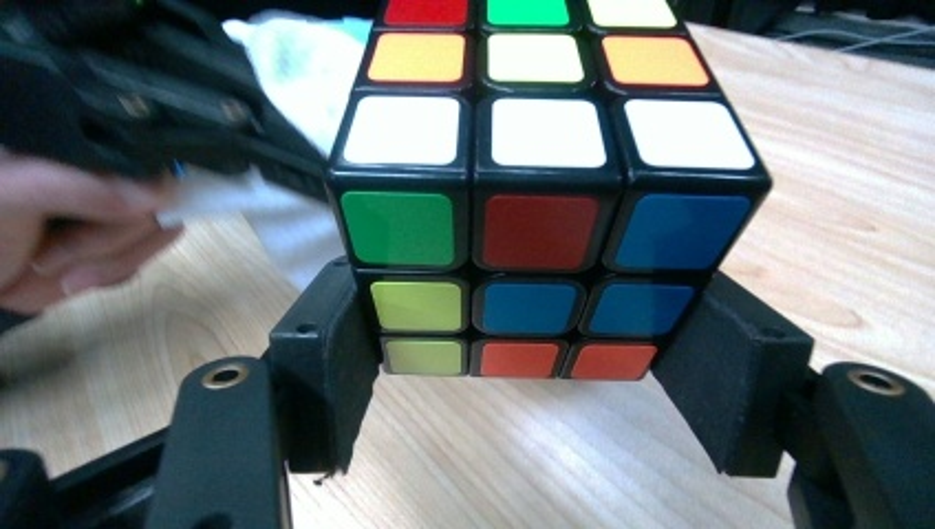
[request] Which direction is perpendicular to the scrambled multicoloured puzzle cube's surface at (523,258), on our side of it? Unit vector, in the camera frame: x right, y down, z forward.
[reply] x=-0.01, y=0.77, z=-0.63
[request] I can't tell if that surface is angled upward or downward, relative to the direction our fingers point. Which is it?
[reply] Downward
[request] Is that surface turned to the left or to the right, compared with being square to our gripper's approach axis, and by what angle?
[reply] 0 deg
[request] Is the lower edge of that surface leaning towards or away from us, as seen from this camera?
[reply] Away from us
